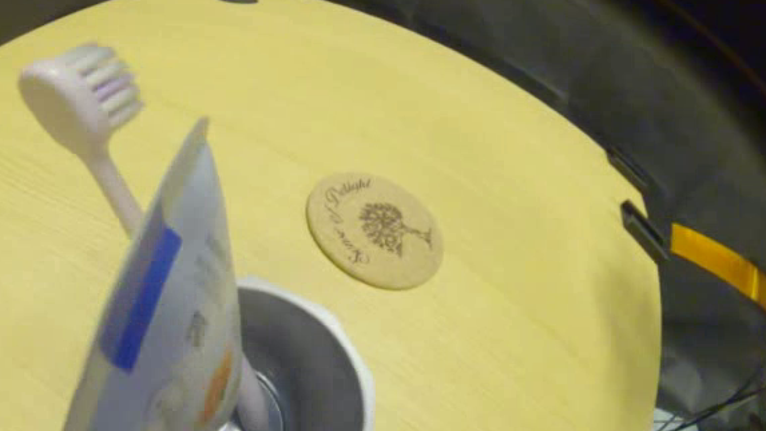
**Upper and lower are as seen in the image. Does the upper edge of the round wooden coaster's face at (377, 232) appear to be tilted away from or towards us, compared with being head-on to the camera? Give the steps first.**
Normal (right, down, forward): (0.41, -0.58, -0.70)
Result: Away.

